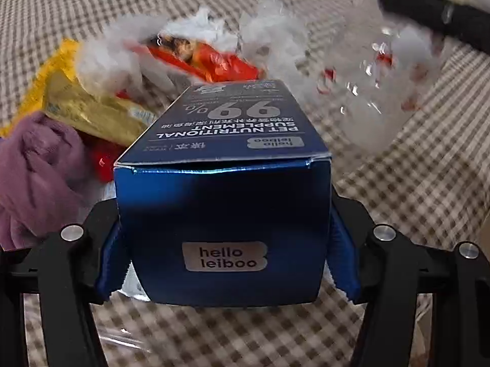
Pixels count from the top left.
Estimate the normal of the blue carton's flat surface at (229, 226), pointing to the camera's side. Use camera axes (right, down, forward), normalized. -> x=0.01, y=0.47, z=-0.88
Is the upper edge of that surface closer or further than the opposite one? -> closer
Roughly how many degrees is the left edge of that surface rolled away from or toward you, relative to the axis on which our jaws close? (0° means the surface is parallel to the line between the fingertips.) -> 3 deg away
